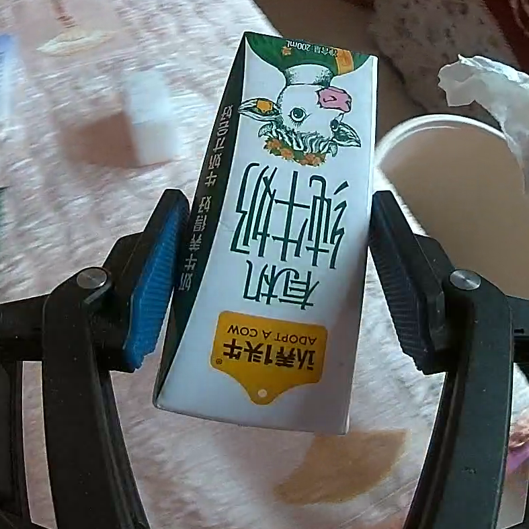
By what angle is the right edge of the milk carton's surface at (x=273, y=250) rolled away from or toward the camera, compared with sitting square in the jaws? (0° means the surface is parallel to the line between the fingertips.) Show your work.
Normal (right, down, forward): [0.09, -0.16, -0.98]
Line between the fingertips: [1.00, 0.01, -0.02]
Result: Away by 6°.

